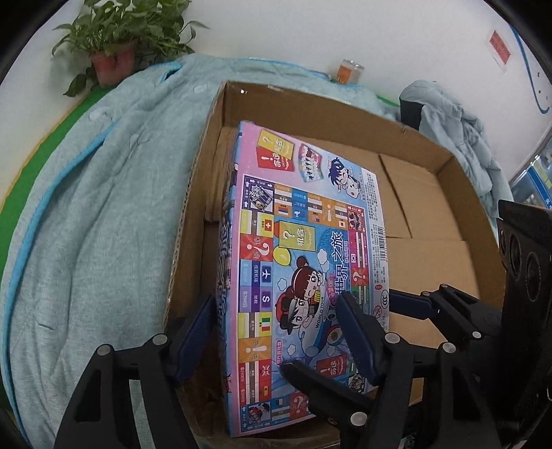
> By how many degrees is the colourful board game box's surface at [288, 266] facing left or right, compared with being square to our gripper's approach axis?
28 degrees right
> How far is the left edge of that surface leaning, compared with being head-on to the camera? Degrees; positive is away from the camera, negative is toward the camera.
-30
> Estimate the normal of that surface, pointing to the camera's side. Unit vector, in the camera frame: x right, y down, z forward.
[0.45, -0.22, -0.87]
